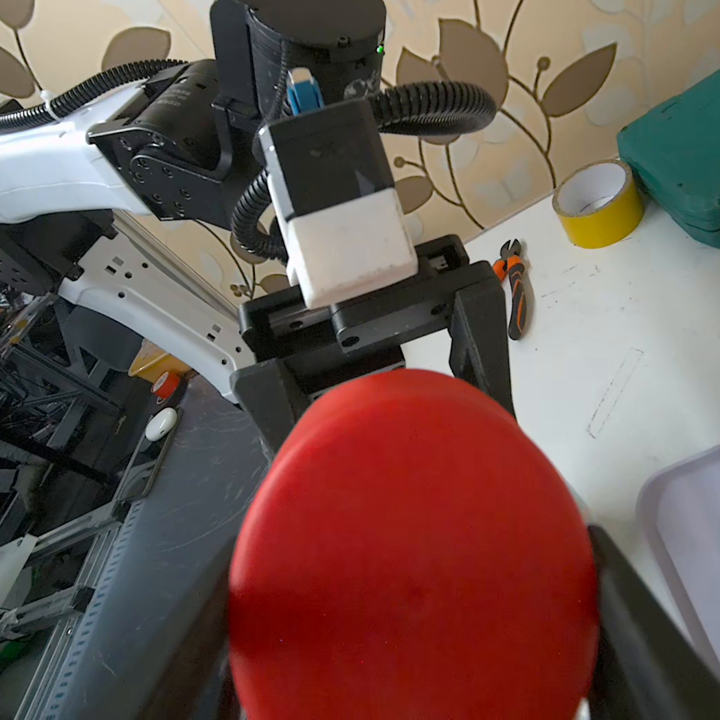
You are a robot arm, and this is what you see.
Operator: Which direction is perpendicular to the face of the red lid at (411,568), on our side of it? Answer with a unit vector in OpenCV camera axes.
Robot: (-0.05, 0.02, -1.00)
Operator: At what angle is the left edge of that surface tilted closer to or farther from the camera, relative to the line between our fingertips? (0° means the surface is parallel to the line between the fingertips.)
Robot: Closer by 2°.
